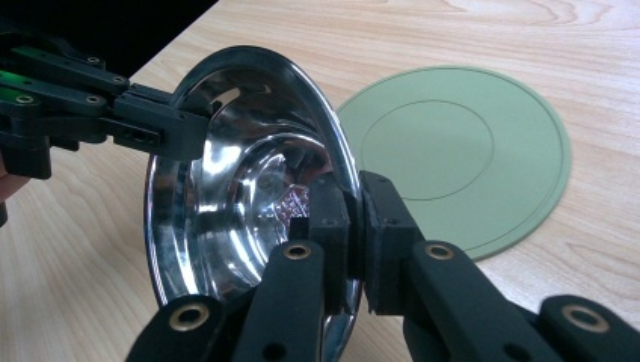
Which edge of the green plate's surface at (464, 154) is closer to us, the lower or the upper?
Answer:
lower
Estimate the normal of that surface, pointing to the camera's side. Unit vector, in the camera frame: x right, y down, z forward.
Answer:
x=-0.33, y=-0.54, z=-0.77
